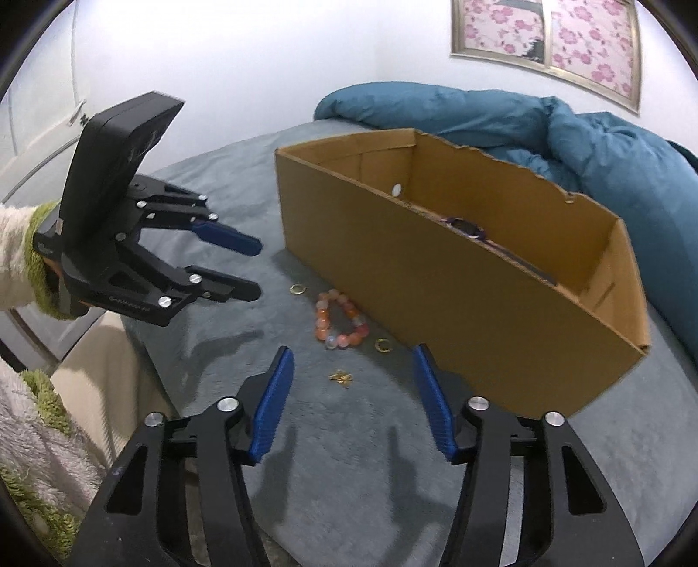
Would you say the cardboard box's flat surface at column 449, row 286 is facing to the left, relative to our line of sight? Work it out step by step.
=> Normal (right, down, forward): [-0.74, 0.47, -0.47]
Result: yes
